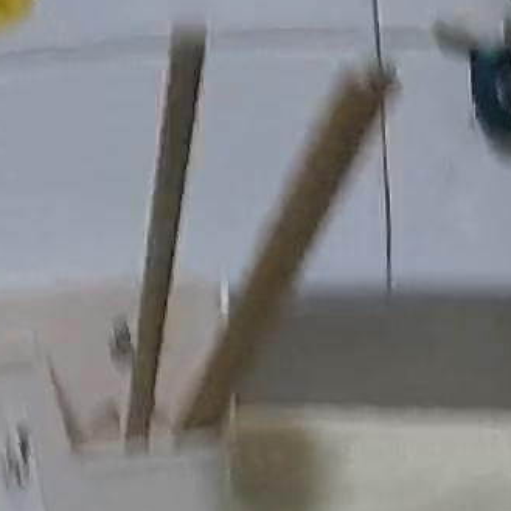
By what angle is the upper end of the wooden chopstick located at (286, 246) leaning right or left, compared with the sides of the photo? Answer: 26° right.
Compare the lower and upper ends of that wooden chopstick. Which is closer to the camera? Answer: The upper end.
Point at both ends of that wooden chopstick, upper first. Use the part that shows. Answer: (377, 63) and (195, 433)
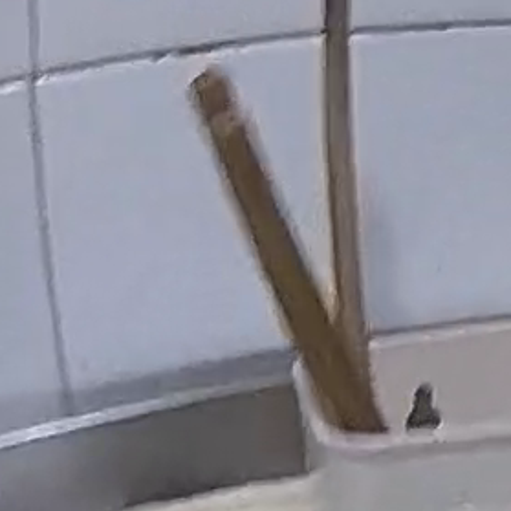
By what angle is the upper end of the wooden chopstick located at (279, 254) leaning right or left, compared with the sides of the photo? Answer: 24° left.
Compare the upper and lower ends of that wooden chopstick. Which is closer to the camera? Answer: The upper end.
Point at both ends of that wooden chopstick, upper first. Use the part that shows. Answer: (202, 70) and (363, 438)
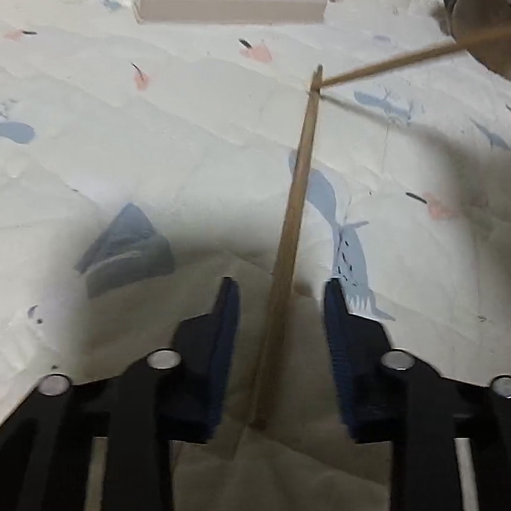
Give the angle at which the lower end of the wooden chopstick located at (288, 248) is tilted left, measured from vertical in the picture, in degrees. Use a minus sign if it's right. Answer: 10
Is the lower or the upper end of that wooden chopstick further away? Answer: The upper end.
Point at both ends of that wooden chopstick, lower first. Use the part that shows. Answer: (255, 428) and (319, 65)
